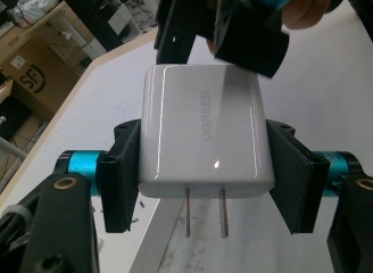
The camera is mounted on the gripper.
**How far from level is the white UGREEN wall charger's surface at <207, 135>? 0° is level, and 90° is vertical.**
35 degrees

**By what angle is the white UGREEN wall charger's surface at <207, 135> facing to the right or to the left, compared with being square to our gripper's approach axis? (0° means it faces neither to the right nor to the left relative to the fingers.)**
left by 3 degrees

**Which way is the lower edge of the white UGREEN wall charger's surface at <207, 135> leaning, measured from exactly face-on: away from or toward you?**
toward

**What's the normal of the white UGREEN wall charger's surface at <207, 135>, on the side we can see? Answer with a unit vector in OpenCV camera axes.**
x=-0.01, y=-0.38, z=-0.92

